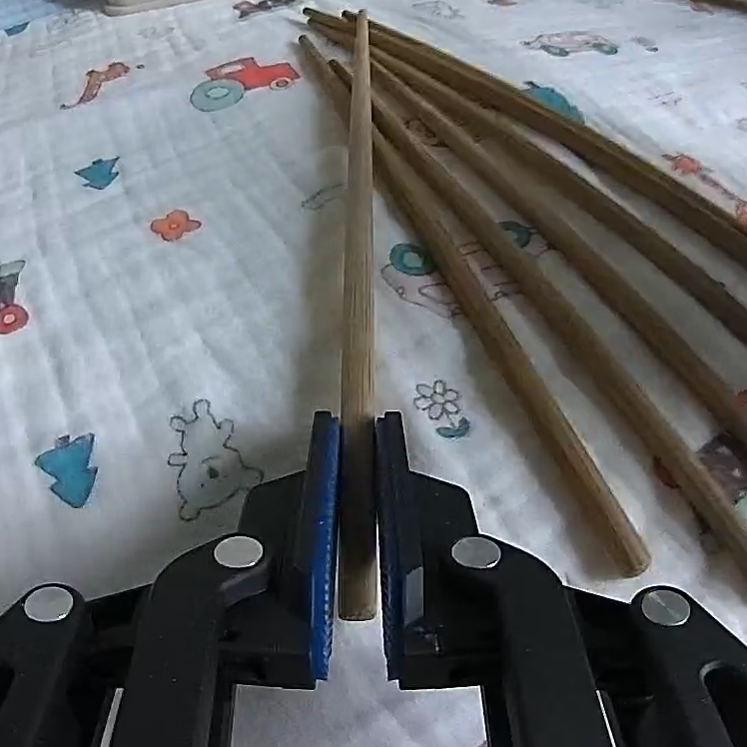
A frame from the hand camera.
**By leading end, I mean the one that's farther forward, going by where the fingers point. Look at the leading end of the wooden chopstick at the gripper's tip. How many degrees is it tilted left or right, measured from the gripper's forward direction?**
1° right.

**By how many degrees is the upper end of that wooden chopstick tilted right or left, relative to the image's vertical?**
0°.

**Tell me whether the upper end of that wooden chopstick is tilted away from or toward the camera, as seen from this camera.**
Away from the camera.

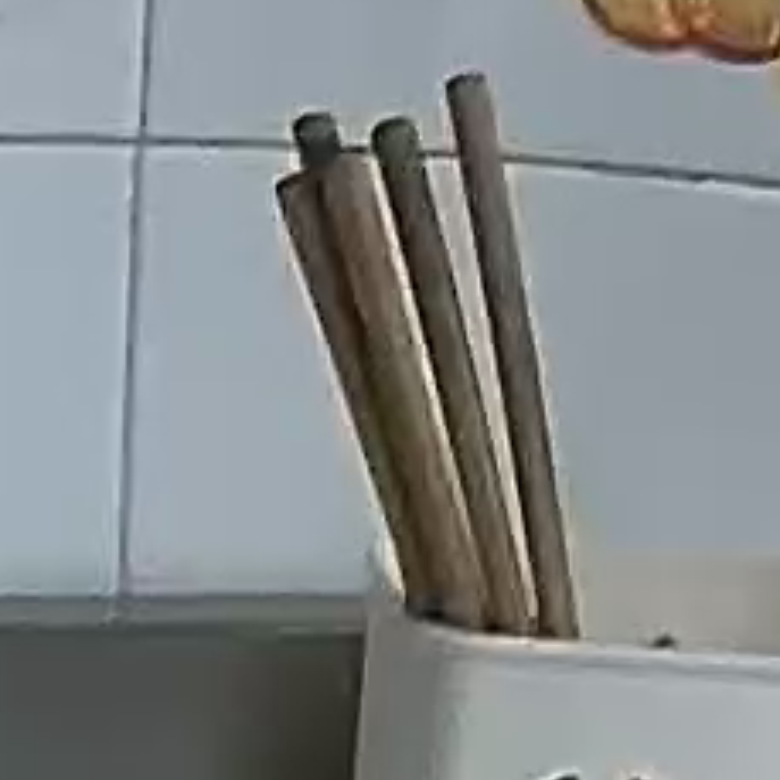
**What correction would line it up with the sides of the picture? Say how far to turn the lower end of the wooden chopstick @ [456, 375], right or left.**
Turn it 14° left.

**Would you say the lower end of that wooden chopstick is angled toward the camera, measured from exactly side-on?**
Nope.

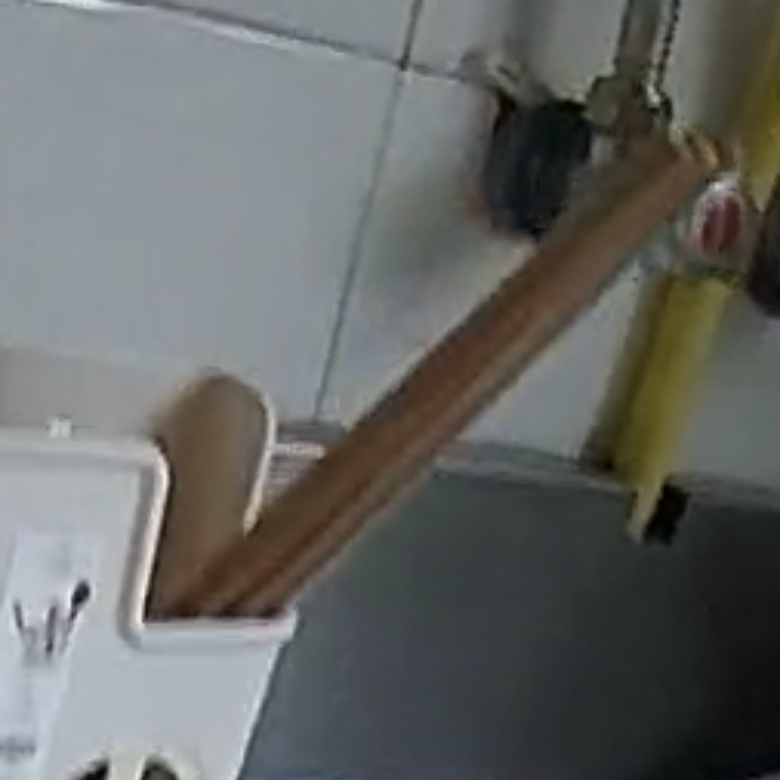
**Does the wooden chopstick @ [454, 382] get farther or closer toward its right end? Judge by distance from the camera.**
Closer.

